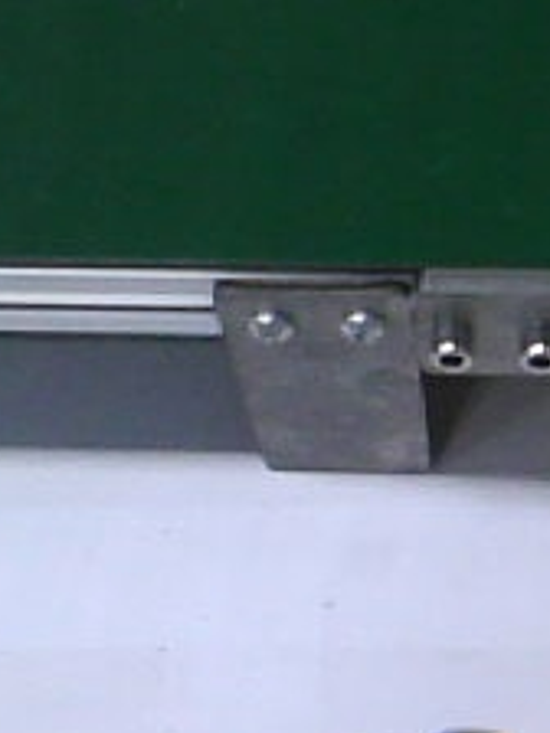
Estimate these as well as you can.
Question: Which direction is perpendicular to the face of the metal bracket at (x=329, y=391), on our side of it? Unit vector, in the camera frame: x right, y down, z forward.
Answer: [-0.08, 0.88, -0.47]

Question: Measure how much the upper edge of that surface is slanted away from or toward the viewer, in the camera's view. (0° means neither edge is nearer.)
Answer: 63° toward

